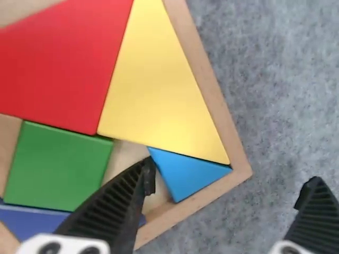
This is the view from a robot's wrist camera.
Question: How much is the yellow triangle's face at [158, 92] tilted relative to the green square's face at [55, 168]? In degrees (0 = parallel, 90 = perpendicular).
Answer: 1°

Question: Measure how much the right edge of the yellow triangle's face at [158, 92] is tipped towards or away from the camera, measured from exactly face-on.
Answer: away by 10°

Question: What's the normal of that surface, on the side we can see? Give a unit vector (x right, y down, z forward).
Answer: x=0.22, y=0.22, z=-0.95

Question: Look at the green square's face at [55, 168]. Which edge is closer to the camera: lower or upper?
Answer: upper

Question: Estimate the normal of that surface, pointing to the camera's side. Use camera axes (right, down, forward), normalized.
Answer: x=0.23, y=0.20, z=-0.95

